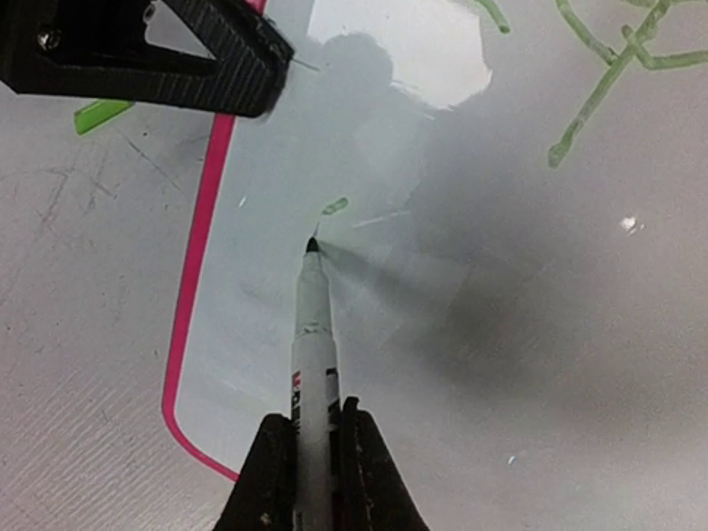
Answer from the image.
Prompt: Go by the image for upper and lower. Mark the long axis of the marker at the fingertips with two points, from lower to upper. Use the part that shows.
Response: (320, 530) and (310, 237)

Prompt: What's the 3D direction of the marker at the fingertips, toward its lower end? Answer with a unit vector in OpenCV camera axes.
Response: (0.09, 0.62, -0.78)

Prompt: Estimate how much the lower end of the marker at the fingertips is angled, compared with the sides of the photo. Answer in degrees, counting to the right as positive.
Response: 2

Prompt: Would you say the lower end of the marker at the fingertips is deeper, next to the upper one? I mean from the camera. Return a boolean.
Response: false

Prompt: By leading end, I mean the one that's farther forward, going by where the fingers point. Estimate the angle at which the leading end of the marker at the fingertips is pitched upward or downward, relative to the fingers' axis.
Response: 3° up

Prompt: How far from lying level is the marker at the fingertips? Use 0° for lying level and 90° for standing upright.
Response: 31°

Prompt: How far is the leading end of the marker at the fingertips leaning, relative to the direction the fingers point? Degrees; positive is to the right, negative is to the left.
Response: -1

